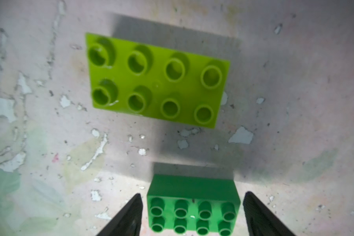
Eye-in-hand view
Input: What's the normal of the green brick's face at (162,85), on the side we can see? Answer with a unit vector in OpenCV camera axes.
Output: [-0.11, 0.33, -0.94]
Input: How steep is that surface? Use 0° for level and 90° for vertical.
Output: 1 deg.
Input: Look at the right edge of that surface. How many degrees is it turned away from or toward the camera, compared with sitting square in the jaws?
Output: 0 deg.
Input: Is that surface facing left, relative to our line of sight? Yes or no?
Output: Yes.
